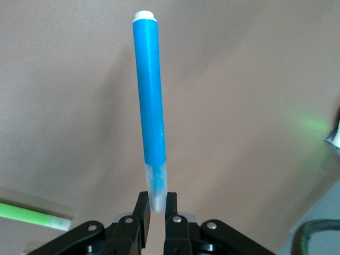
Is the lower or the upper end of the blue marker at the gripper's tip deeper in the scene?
the lower end
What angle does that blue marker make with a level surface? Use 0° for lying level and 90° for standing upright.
9 deg
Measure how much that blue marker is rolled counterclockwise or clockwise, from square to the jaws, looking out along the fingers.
counterclockwise by 3 deg
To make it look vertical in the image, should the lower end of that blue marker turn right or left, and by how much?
turn it left by 5 deg
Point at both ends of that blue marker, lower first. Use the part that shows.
<160, 211> and <143, 10>
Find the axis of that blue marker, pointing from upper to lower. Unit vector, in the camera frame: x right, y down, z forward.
x=0.06, y=0.96, z=0.28
